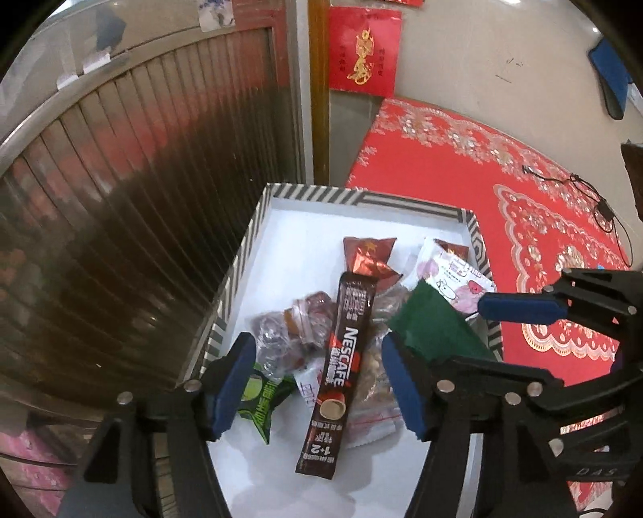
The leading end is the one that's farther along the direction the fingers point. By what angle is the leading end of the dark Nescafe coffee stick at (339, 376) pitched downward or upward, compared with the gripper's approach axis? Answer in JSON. {"direction": "up", "degrees": 59}
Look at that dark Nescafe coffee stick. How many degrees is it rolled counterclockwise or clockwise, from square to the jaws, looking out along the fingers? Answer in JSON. {"direction": "CW", "degrees": 15}
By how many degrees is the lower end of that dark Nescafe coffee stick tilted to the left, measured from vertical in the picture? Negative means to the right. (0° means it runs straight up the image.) 14
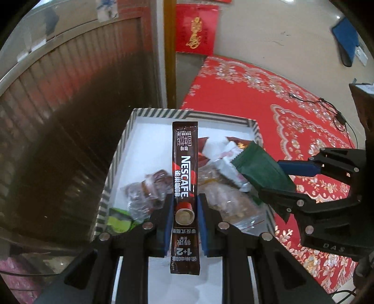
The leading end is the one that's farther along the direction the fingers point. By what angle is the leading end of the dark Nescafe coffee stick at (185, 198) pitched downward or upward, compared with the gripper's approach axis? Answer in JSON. {"direction": "up", "degrees": 55}
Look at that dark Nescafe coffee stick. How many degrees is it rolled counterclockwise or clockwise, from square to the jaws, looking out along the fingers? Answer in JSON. {"direction": "none", "degrees": 0}
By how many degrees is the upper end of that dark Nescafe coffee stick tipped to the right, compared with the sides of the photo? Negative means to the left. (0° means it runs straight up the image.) 0
